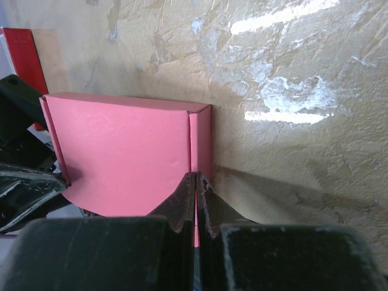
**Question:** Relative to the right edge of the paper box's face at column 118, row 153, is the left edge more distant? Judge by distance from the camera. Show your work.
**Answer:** Normal (right, down, forward): [-0.43, 0.38, -0.82]
Result: Yes

